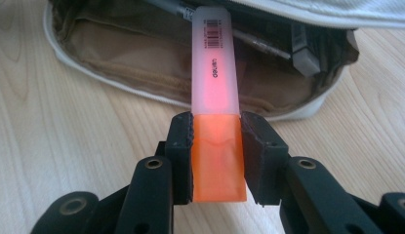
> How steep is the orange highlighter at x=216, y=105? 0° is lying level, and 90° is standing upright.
1 degree
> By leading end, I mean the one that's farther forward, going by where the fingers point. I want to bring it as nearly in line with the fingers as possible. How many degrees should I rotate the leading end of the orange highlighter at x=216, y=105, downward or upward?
Turn it 49 degrees down
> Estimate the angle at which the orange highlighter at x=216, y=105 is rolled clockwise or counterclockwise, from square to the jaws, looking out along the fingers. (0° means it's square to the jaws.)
2 degrees CCW
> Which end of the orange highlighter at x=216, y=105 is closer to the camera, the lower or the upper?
Lower
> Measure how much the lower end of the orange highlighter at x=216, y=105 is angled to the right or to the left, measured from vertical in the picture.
4 degrees right
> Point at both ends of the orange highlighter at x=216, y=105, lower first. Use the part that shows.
x=222, y=201 and x=209, y=6
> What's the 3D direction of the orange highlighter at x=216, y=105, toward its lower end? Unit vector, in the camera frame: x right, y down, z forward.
x=0.04, y=0.92, z=-0.38
